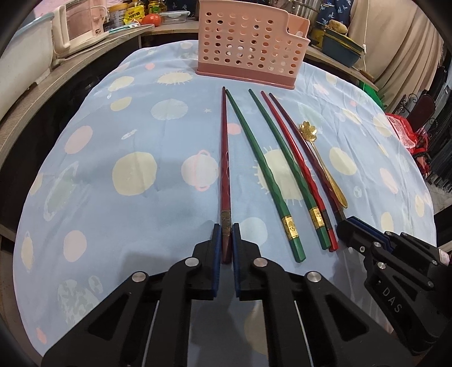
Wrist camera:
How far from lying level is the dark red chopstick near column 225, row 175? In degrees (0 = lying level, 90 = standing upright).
1 degree
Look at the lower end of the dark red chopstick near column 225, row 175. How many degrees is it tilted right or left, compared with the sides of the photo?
right by 1 degree
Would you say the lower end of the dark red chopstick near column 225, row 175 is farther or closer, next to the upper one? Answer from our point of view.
closer
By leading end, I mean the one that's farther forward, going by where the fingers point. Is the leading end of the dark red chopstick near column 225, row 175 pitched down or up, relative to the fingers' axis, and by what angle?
up by 42 degrees
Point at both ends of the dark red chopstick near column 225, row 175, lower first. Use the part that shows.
column 226, row 263 and column 223, row 86
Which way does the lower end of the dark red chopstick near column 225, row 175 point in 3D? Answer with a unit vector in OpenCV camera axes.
[0.02, 0.85, -0.53]
